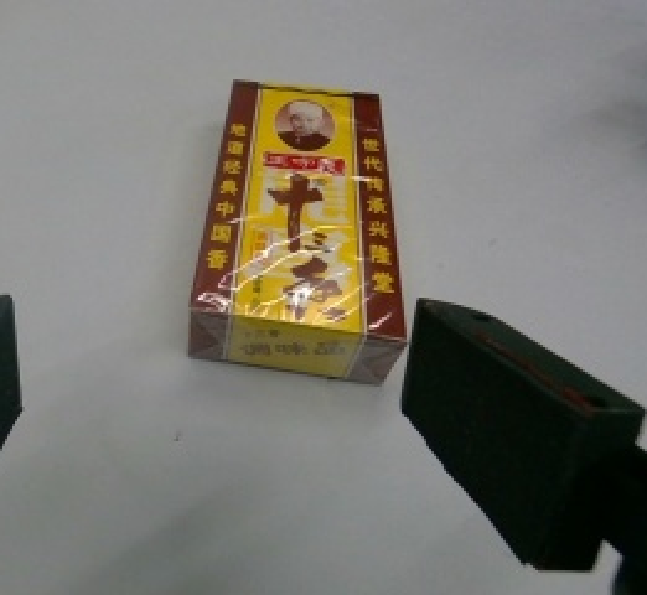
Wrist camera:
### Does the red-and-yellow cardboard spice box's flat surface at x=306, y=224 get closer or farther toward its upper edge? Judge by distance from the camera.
Farther.

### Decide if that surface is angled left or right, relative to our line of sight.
Right.

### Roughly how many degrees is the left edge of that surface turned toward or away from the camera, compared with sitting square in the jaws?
0 degrees.

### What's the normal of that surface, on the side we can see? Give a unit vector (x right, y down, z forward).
(0.23, -0.61, -0.76)

